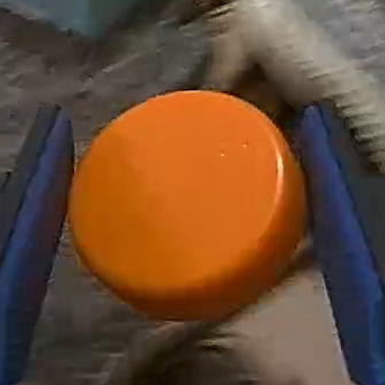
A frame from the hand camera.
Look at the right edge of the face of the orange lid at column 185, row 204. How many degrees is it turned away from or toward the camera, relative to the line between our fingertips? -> Toward the camera by 12°
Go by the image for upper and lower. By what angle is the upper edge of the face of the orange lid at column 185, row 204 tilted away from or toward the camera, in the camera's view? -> Away from the camera by 24°
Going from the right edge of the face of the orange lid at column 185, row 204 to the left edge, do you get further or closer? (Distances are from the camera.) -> Further
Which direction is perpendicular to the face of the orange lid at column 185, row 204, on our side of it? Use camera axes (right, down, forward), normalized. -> x=-0.18, y=-0.41, z=-0.89
